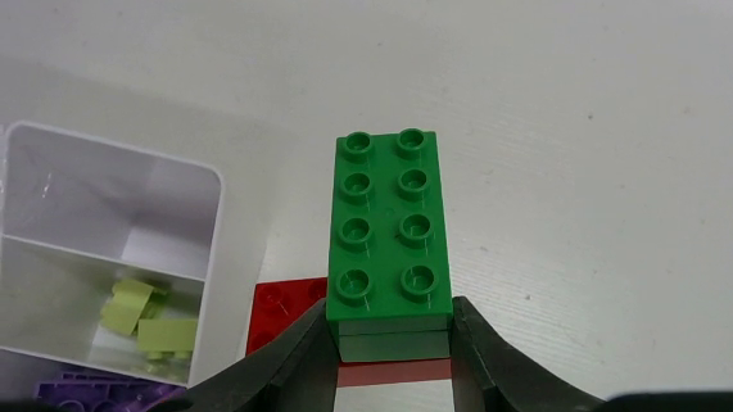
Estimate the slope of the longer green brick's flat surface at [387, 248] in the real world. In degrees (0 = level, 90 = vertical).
19°.
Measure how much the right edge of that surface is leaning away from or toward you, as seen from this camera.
Toward by 5°.
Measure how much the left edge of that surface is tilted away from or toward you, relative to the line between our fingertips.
Away by 1°.
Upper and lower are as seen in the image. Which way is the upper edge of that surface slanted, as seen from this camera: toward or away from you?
Away.
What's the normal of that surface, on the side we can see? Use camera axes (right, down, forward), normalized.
[-0.11, -0.54, -0.83]
